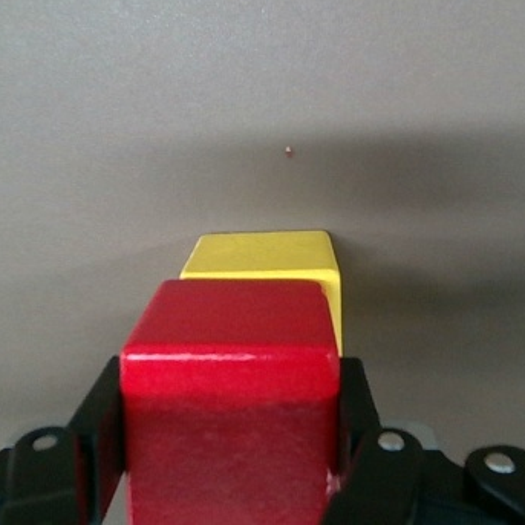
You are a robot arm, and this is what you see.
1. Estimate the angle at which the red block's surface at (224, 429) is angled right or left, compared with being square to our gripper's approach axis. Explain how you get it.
Normal (right, down, forward): x=-0.03, y=0.28, z=-0.96
Fingers: x=0.02, y=-0.25, z=0.97
Result: left by 1 degree
